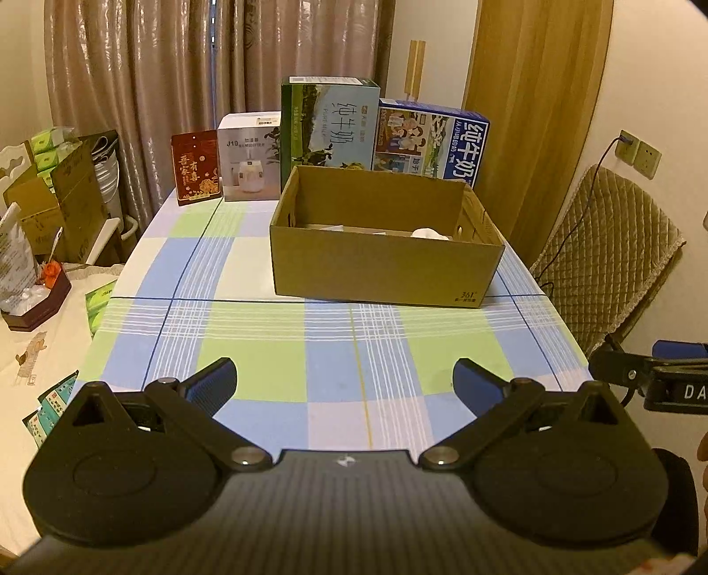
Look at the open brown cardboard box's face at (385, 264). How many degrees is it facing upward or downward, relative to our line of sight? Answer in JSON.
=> {"direction": "down", "degrees": 40}
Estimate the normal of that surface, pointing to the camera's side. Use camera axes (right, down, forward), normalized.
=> x=-0.01, y=0.70, z=-0.72
